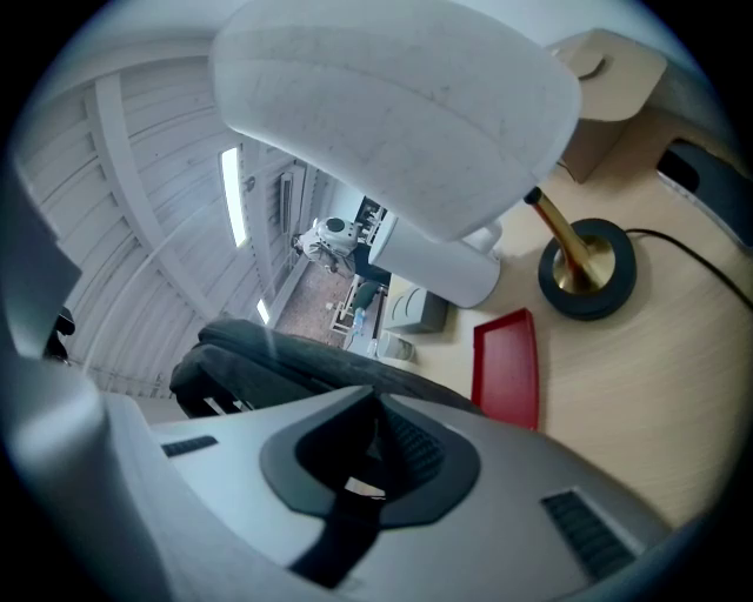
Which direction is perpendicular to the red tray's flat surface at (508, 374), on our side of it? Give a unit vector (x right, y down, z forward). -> (-0.90, -0.36, -0.26)
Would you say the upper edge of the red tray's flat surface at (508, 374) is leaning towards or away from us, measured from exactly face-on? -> Away
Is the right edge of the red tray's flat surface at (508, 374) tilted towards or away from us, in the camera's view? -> Towards
